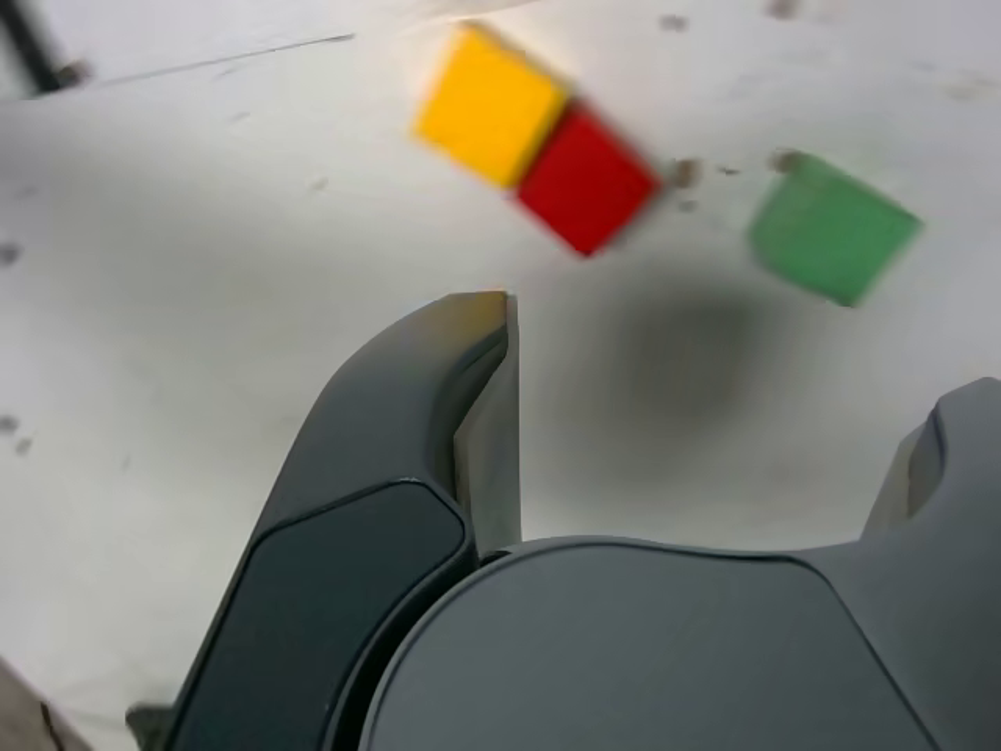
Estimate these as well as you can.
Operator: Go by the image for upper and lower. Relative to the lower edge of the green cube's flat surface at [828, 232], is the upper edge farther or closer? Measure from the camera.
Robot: Closer.
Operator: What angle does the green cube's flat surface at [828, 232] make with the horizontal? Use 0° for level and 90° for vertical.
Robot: 0°.
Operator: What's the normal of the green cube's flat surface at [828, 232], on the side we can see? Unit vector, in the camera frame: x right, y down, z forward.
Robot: x=-0.05, y=0.53, z=-0.85
